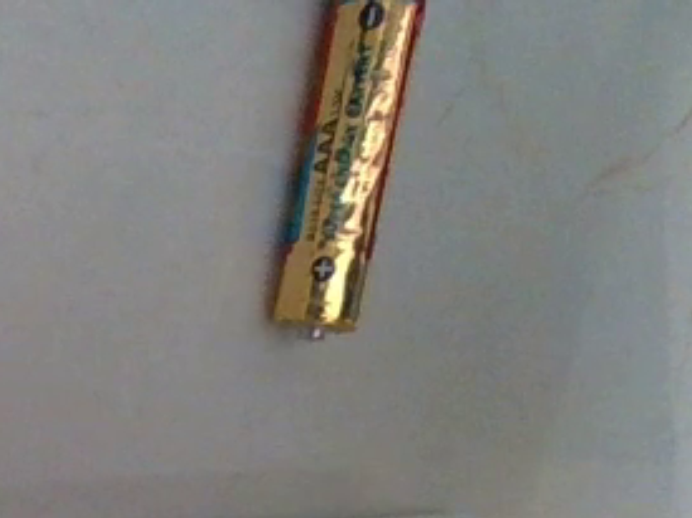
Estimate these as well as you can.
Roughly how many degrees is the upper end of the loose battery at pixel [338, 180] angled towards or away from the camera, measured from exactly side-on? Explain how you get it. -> Ends: upper [376, 1]; lower [306, 337]
Axis, lower to upper (right, down, forward): [0.15, -0.98, 0.14]
Result: 12 degrees away from the camera.
